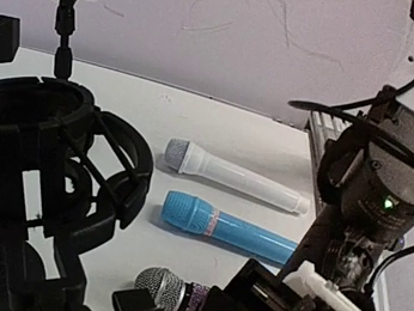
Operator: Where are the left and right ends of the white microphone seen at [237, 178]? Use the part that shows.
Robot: [165, 148] and [309, 208]
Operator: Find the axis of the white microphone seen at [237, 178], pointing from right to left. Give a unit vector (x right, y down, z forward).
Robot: x=-0.92, y=-0.37, z=-0.11
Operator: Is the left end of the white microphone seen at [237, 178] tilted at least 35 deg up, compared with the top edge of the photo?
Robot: nope
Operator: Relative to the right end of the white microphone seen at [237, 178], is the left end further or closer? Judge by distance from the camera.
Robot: closer
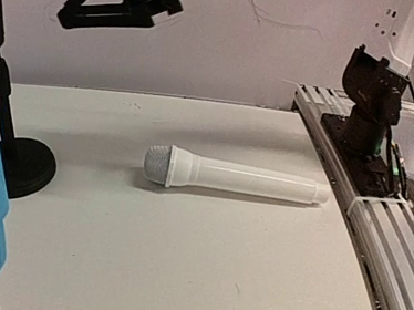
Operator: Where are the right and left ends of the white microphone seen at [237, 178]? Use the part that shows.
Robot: [330, 195] and [144, 161]
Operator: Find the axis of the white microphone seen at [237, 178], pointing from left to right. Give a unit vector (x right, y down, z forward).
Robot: x=0.97, y=0.17, z=0.15
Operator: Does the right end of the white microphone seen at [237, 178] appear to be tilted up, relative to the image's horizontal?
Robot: nope
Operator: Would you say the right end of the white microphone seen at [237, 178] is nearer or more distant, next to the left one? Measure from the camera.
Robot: more distant
